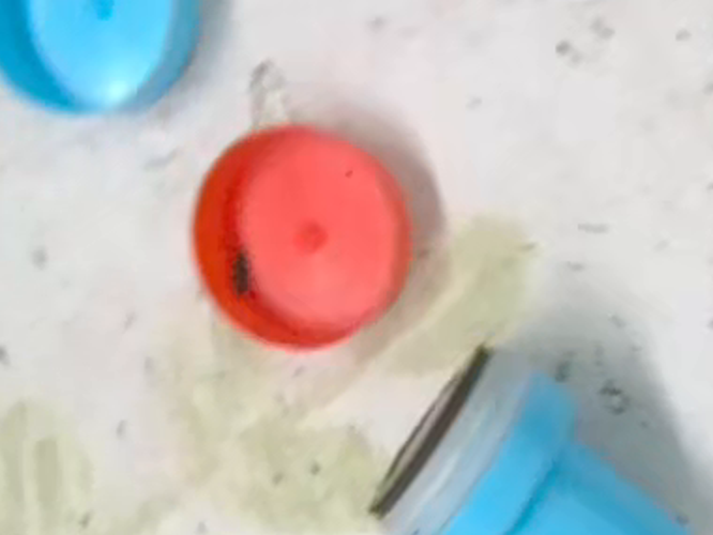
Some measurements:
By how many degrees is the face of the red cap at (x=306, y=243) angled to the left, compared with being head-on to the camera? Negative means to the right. 19
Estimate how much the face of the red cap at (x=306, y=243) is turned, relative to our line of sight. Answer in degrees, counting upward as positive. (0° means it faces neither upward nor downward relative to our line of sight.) -5
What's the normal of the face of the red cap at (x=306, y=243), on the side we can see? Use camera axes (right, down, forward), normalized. [-0.30, 0.09, -0.95]
